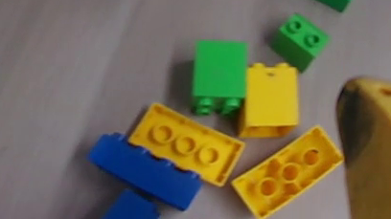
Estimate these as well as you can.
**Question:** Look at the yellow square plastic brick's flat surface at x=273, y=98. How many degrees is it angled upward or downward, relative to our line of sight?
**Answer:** up by 18°

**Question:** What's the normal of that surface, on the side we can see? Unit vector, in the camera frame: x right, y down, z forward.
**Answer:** [0.05, -0.28, -0.96]

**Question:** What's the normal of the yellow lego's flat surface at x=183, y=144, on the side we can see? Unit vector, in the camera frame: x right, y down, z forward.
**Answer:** [0.06, -0.27, -0.96]

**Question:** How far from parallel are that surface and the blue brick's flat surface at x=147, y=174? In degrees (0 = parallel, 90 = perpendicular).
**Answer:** 2°

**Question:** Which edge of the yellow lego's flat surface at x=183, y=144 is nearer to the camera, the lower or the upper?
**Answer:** lower

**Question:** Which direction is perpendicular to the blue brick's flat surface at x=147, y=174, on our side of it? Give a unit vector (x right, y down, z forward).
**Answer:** [0.06, -0.30, -0.95]

